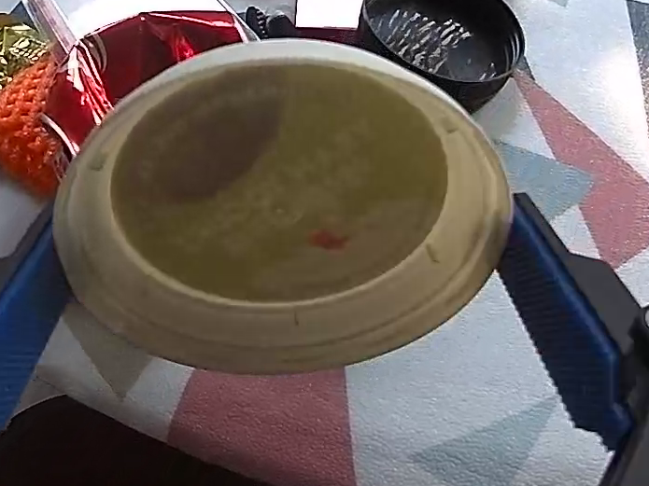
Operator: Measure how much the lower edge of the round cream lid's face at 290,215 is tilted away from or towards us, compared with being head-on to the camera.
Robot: Away by 9 deg.
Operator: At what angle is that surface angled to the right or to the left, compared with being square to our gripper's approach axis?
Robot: Right by 3 deg.
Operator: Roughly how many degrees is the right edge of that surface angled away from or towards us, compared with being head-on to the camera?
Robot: Away by 3 deg.
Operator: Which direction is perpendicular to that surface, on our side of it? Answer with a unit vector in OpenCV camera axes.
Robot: x=0.10, y=0.20, z=-0.98
